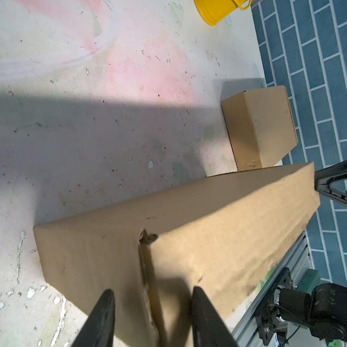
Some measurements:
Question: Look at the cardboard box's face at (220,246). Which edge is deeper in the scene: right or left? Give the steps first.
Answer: Normal (right, down, forward): x=0.73, y=-0.10, z=-0.68
Result: The right edge.

